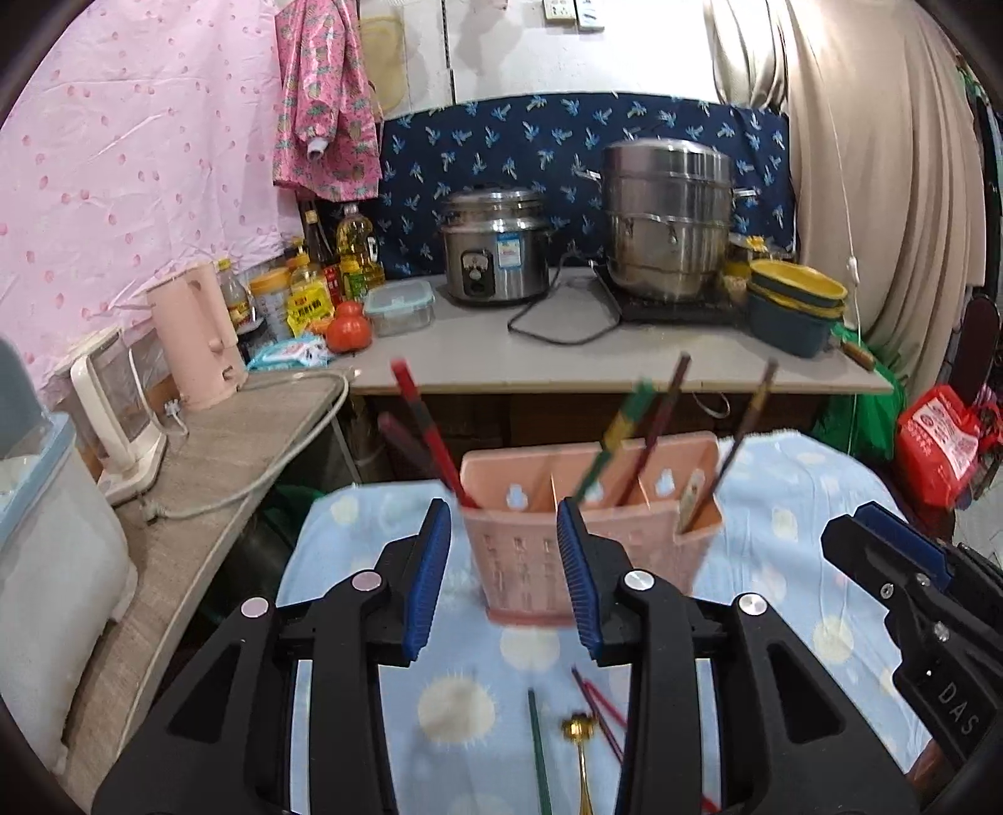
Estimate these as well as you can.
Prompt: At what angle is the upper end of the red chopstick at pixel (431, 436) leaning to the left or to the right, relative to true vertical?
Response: to the left by 9 degrees

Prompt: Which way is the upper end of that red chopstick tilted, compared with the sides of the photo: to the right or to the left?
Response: to the left

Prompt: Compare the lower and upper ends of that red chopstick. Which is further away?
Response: the lower end

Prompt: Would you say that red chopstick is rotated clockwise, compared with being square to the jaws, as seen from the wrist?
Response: nope

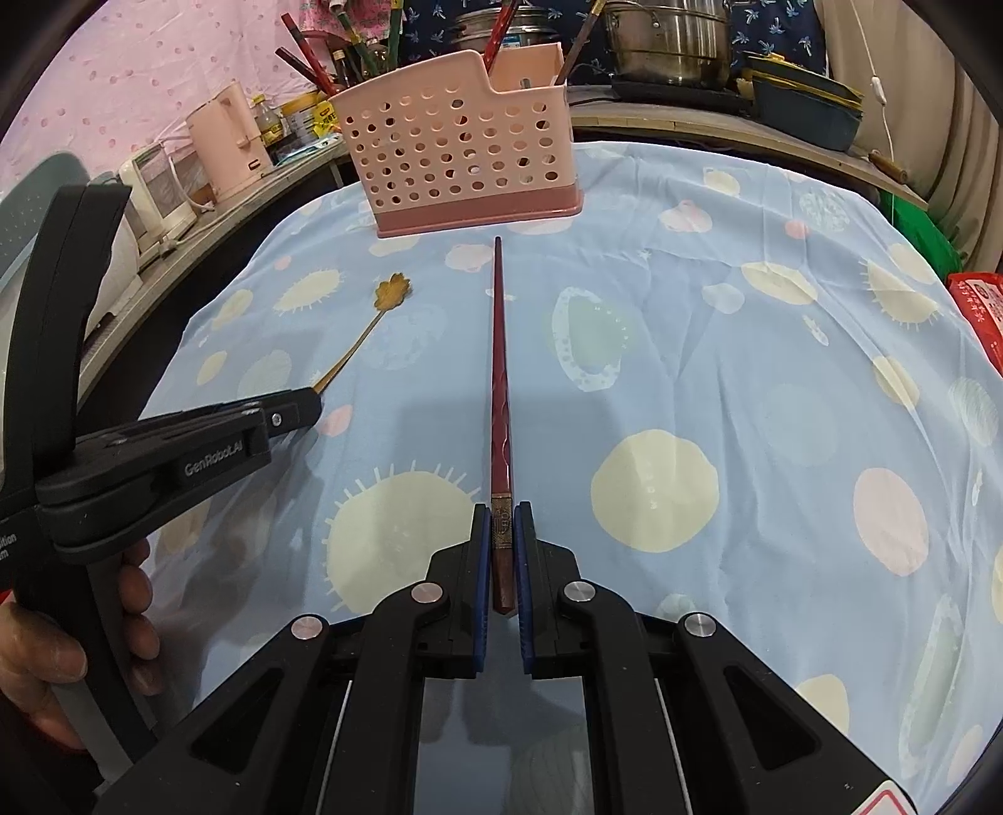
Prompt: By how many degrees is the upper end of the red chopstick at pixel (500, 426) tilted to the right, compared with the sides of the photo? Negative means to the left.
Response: -1

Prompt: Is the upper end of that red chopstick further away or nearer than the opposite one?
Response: further away

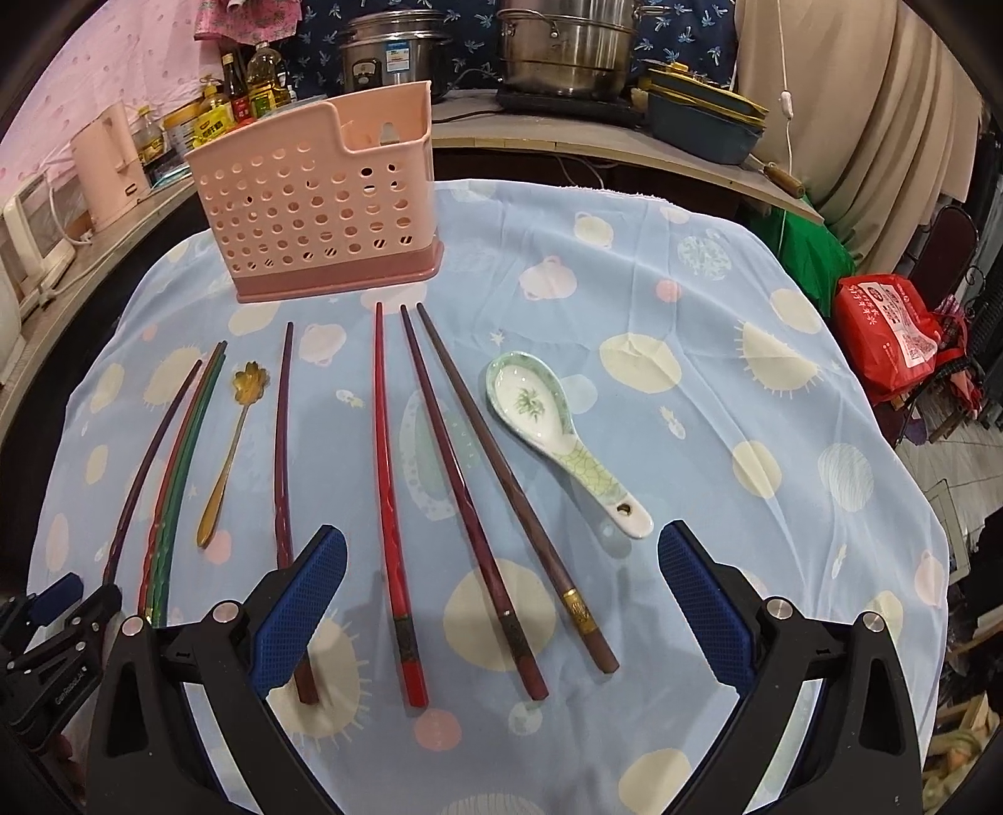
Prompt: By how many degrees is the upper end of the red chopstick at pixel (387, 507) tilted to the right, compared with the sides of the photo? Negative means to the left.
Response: -6

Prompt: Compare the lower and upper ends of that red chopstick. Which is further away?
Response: the upper end

